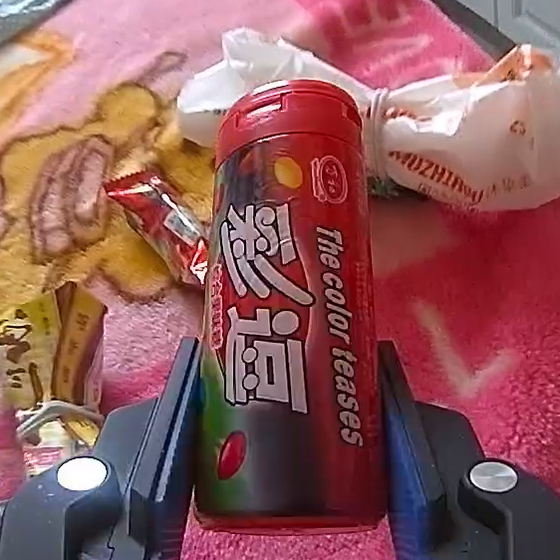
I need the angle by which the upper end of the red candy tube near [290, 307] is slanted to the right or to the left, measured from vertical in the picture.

To the right by 1 degree

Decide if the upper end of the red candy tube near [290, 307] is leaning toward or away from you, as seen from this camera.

Away from me

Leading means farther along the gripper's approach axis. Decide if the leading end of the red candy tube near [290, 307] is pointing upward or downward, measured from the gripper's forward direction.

Upward

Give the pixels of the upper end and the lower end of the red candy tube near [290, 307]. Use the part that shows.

[293, 79] and [286, 532]

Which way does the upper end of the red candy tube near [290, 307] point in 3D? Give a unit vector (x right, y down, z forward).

x=0.02, y=-0.90, z=0.43

